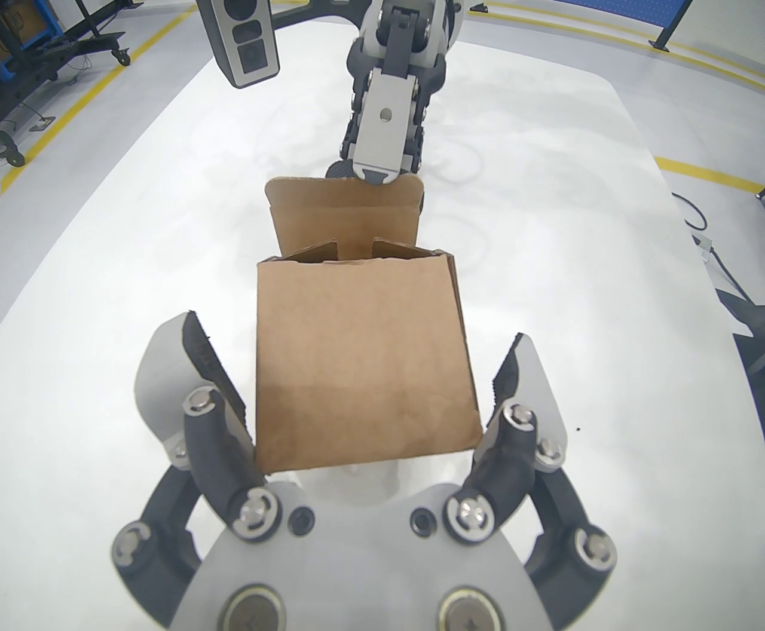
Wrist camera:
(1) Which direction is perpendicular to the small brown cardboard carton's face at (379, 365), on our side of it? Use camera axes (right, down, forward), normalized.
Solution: (0.19, -0.32, -0.93)
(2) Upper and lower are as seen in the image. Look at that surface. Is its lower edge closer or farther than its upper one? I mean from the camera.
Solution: Closer
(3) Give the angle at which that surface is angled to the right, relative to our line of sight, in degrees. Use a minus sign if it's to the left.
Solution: 11
